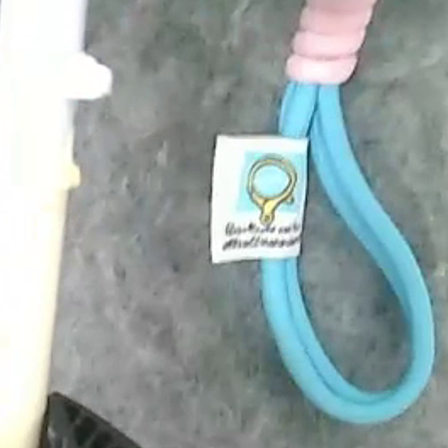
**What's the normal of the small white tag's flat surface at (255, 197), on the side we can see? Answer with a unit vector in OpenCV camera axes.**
(0.29, 0.13, -0.95)

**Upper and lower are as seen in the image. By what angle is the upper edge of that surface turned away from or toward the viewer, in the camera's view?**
6° toward

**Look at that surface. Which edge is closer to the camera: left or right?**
left

